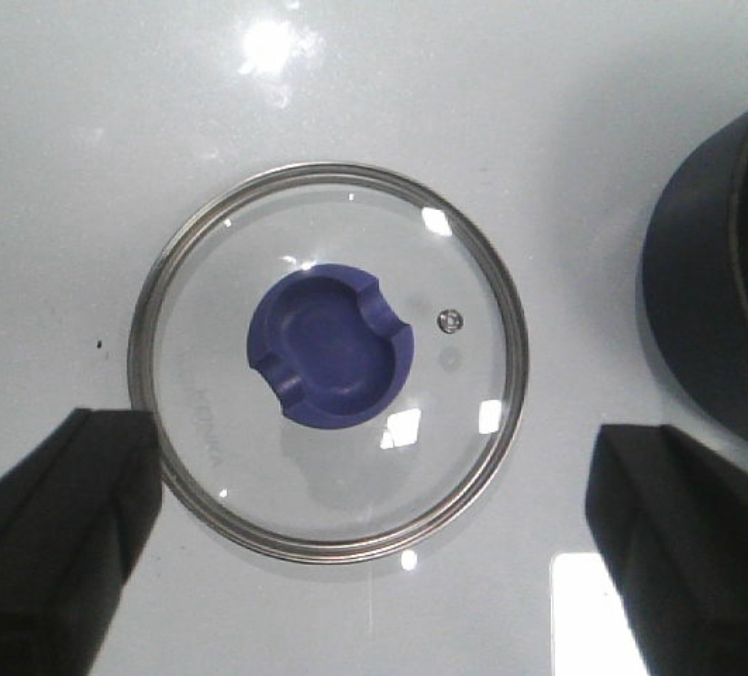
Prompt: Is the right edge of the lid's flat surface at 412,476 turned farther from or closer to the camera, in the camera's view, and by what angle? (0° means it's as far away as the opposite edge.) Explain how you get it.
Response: Normal (right, down, forward): [0.06, -0.06, -1.00]
Result: 6° farther from the camera.

